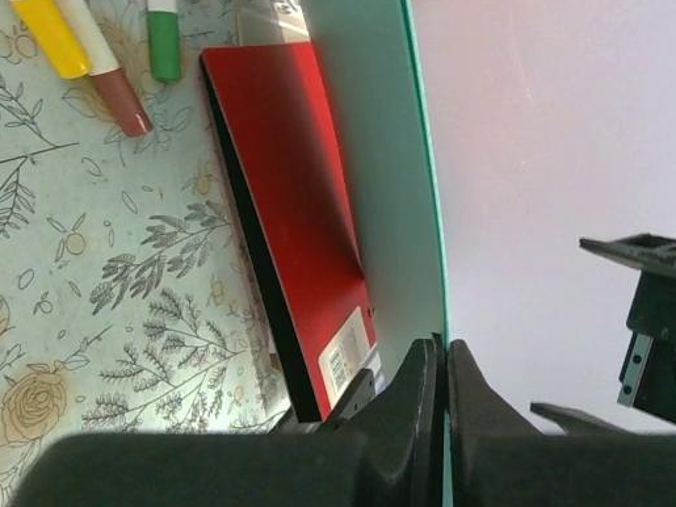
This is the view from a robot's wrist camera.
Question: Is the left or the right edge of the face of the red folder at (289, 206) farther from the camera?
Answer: the right edge

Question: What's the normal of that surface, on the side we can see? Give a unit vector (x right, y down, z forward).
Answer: x=0.89, y=-0.12, z=-0.44

